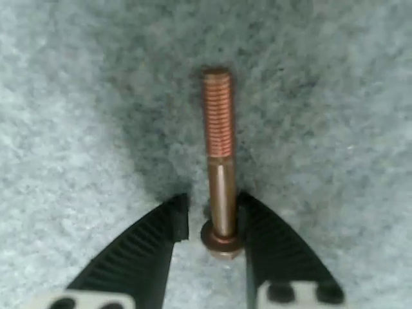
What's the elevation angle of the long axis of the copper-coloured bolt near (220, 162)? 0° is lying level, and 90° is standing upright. 5 degrees
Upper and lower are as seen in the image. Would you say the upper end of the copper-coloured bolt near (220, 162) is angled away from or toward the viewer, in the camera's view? Toward the viewer
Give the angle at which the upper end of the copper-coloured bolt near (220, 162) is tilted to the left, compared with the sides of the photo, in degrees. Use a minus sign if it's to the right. 1
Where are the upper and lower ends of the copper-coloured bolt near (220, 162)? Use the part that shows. (218, 68) and (223, 259)
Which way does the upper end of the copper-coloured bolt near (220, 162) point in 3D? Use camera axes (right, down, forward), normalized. [-0.05, -0.86, -0.51]
